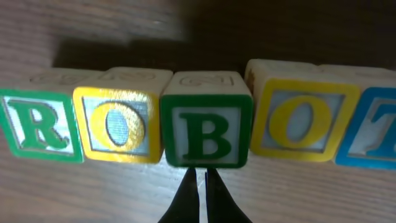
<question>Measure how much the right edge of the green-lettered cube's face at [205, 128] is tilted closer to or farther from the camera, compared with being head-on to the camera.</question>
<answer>Closer by 1°.</answer>
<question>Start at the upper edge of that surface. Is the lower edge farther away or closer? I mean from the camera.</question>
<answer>Farther away.</answer>
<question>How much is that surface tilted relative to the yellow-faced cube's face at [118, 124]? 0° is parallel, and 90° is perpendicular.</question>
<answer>1°.</answer>
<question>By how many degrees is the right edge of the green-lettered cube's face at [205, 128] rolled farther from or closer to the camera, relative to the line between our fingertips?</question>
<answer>Closer by 3°.</answer>
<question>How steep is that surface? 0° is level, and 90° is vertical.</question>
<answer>2°.</answer>
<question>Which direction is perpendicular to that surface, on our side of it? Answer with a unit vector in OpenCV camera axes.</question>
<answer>[-0.05, 0.39, -0.92]</answer>
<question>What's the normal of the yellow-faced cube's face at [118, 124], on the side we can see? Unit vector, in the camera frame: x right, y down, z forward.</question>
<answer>[-0.07, 0.40, -0.91]</answer>
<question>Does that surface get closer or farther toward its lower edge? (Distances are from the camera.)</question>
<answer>Farther.</answer>
